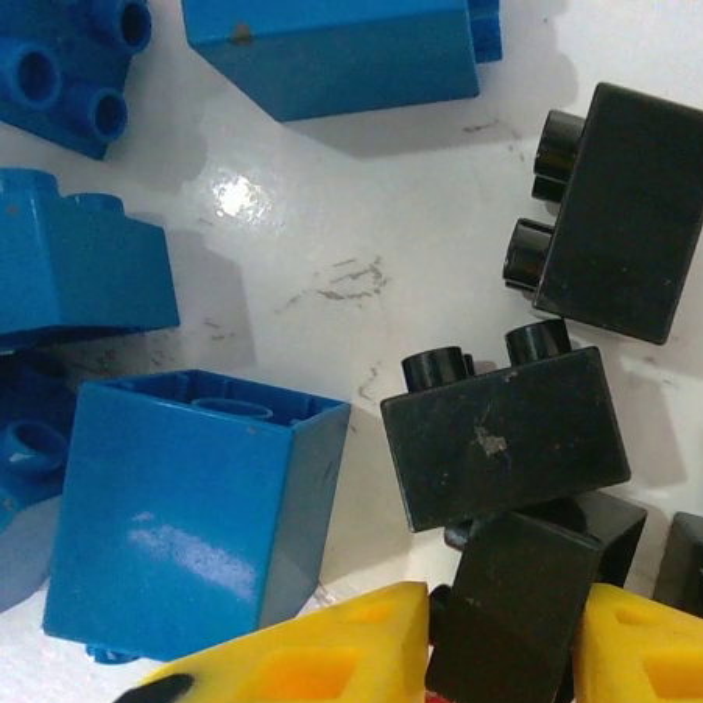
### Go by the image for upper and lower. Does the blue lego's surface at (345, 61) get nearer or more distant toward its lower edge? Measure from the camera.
More distant

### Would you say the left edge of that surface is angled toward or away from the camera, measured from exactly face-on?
Toward

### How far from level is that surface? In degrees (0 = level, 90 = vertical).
90 degrees

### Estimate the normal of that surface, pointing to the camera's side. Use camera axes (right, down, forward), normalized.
(0.13, 0.99, -0.01)

